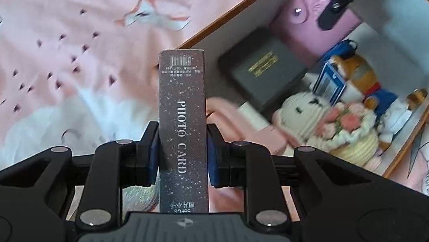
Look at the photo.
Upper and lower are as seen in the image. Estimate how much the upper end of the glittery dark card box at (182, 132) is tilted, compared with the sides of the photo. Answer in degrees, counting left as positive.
1
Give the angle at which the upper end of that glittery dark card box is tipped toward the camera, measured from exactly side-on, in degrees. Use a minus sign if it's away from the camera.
-8
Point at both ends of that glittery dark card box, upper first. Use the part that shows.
(180, 49) and (184, 213)
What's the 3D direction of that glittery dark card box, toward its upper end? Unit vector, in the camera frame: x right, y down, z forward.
[-0.05, -0.99, 0.16]
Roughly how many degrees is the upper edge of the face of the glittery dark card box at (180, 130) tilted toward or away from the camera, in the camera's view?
7° away
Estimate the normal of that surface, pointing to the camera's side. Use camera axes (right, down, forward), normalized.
[0.04, -0.16, -0.99]
